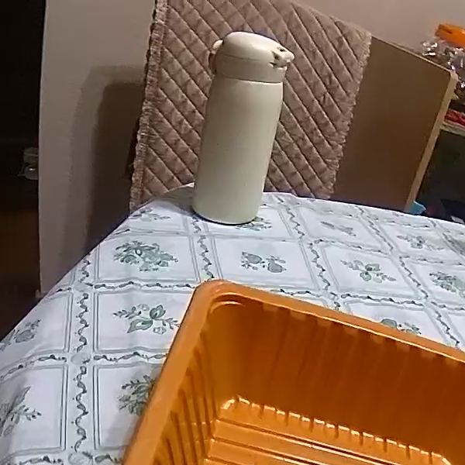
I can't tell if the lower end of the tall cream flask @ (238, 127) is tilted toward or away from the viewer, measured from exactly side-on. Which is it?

Away.

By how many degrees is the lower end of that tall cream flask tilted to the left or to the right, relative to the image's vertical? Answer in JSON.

{"direction": "left", "degrees": 10}

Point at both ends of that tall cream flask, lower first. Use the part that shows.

(223, 223) and (255, 33)

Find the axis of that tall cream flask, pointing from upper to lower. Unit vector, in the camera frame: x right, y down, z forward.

(-0.14, 0.89, 0.43)

